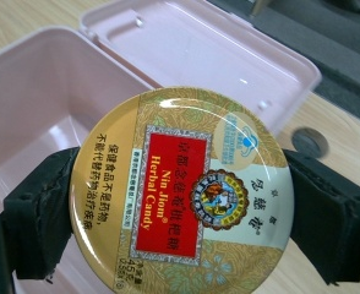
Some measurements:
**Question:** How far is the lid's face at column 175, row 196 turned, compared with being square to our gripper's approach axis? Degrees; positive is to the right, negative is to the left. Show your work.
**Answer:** Normal (right, down, forward): [0.11, -0.18, -0.98]
Fingers: [-0.10, -0.30, 0.95]
Result: 0

